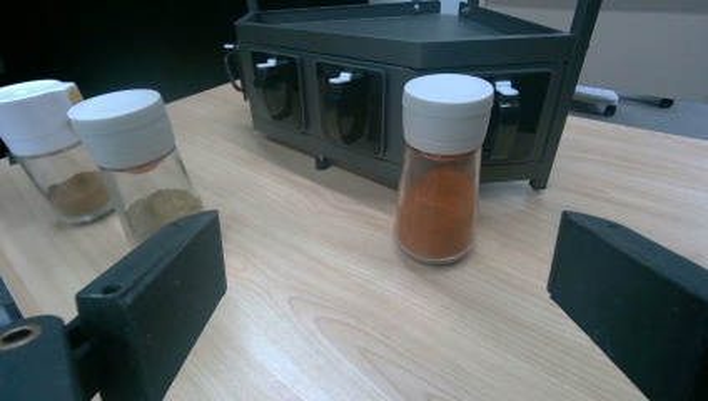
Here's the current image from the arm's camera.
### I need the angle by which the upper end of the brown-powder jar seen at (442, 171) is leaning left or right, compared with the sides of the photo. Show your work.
Ends: upper (452, 74); lower (432, 264)
Result: right by 6 deg

